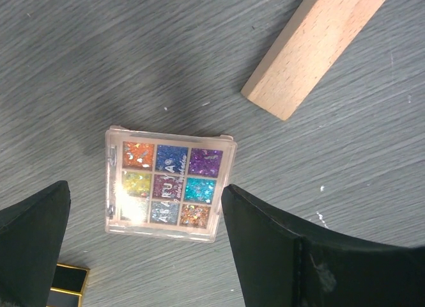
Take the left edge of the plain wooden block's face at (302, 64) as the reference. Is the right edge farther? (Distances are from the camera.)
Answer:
yes
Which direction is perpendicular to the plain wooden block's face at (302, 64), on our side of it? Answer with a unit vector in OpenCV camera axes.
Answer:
(0.12, 0.42, -0.90)
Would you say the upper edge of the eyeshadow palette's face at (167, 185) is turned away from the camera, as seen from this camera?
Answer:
no
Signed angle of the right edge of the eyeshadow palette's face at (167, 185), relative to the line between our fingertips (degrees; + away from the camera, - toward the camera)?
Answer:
-5
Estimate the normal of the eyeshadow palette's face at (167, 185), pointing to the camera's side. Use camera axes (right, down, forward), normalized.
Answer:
(0.12, 0.43, -0.89)
